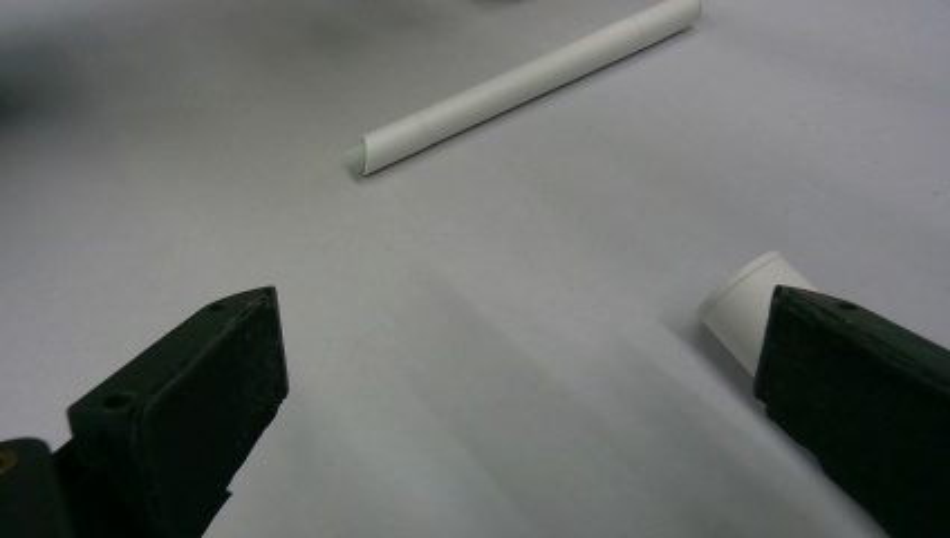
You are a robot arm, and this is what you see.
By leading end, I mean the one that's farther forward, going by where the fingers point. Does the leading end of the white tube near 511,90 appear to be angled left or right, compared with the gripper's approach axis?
Right
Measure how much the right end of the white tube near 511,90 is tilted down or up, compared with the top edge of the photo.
24 deg up
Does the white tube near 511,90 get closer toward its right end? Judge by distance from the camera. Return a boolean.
False
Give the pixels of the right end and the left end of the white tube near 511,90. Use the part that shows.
701,8 and 345,163
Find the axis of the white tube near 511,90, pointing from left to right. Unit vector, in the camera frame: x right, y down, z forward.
[0.89, -0.44, 0.14]
